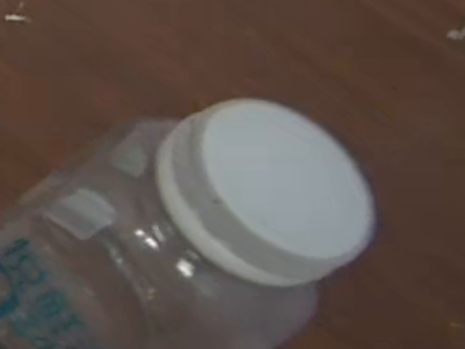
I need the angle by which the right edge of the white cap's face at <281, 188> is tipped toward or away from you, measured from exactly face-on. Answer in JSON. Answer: {"direction": "away", "degrees": 31}
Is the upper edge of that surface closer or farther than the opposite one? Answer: Farther.
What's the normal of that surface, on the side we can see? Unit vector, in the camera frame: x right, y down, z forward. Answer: [0.45, -0.38, -0.81]
